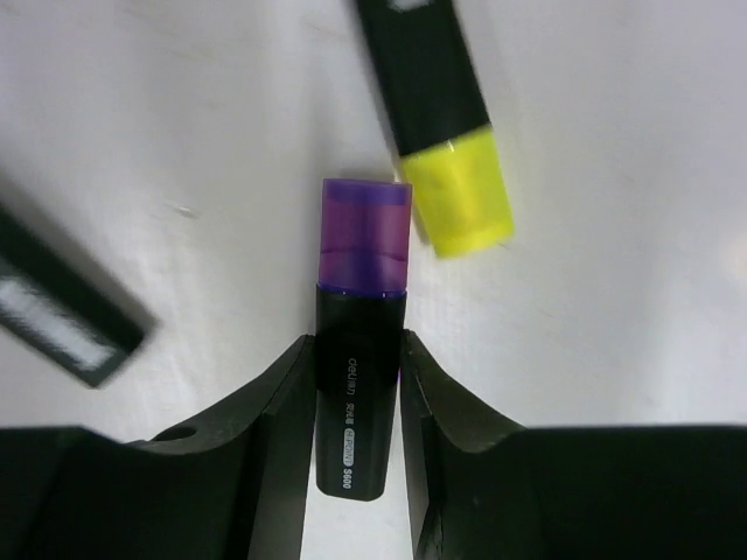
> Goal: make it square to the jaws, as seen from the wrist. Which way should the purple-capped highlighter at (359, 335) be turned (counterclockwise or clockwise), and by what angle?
Turn it 5° counterclockwise.
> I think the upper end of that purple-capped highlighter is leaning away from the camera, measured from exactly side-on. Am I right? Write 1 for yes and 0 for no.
0
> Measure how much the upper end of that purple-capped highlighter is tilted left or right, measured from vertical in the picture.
3° right.
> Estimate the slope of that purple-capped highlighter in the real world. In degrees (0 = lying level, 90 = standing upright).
3°.
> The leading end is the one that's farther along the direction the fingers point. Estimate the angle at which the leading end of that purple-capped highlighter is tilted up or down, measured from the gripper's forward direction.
53° up.
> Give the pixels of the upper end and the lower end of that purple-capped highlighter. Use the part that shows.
(367, 181) and (349, 499)
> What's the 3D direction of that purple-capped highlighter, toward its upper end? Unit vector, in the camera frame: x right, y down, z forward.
x=0.06, y=-0.97, z=-0.22
